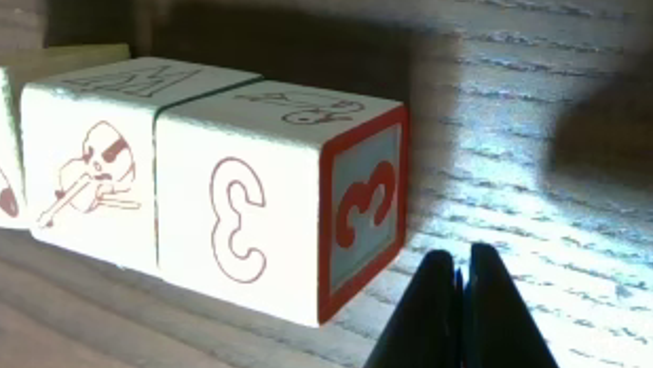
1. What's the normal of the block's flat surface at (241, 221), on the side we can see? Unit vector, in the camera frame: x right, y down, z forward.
x=-0.49, y=0.31, z=-0.81
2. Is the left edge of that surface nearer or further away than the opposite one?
further away
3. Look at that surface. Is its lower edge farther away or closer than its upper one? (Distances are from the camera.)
farther away
